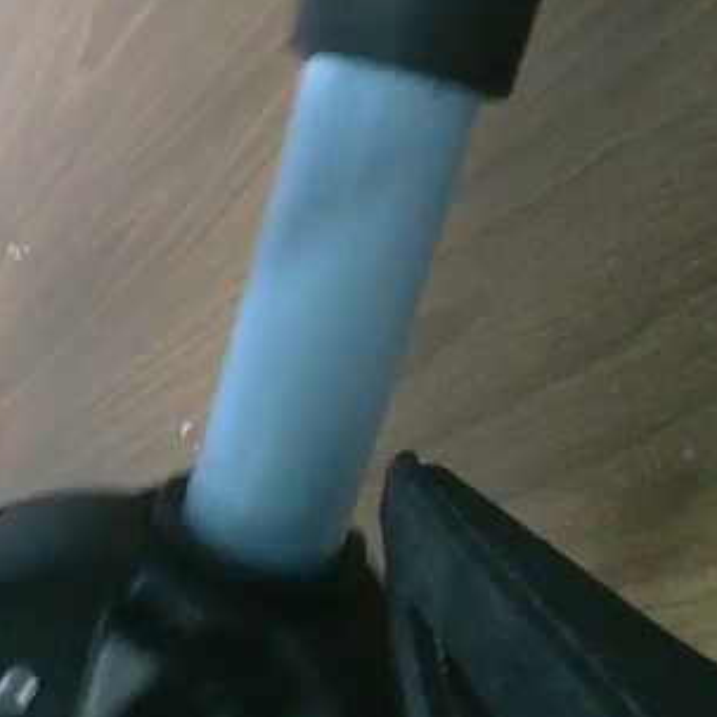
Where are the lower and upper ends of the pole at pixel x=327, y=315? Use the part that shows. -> x=254, y=566 and x=398, y=69
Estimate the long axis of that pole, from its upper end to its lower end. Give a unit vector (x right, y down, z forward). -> x=-0.29, y=0.93, z=0.21
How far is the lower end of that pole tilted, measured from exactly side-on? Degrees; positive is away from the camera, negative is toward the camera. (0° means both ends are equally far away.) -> 11
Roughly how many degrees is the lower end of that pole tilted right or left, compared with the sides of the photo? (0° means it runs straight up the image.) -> 16° left
